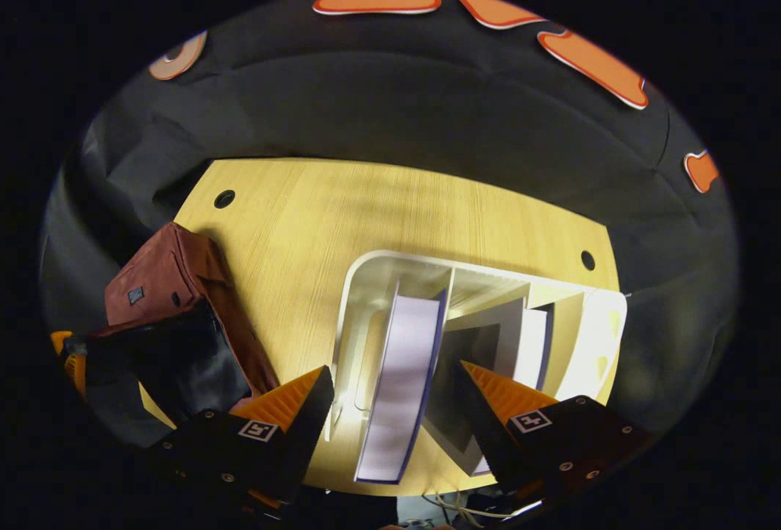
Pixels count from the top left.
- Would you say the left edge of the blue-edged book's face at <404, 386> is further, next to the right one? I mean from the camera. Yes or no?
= no
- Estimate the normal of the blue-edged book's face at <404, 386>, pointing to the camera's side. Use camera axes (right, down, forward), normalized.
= [0.08, -0.34, -0.94]
